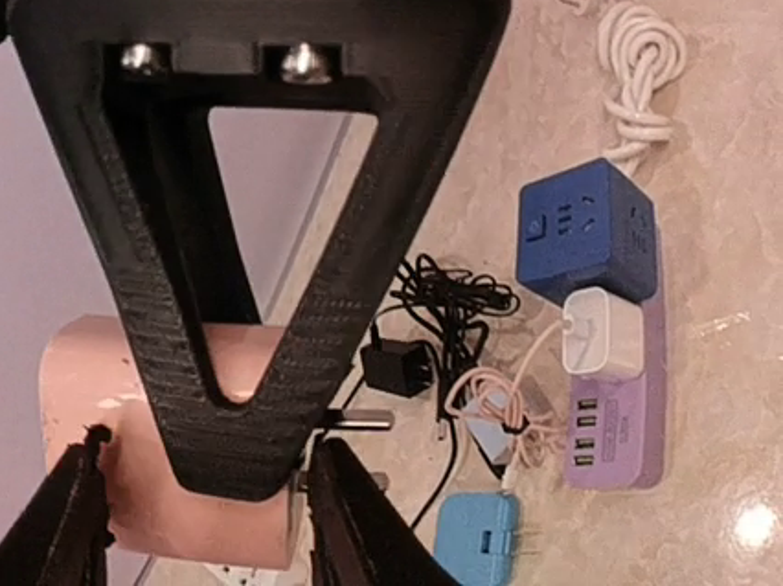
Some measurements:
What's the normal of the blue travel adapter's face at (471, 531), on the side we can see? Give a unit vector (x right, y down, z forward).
(-0.70, -0.29, -0.65)
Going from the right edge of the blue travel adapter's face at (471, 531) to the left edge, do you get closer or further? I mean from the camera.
Further.
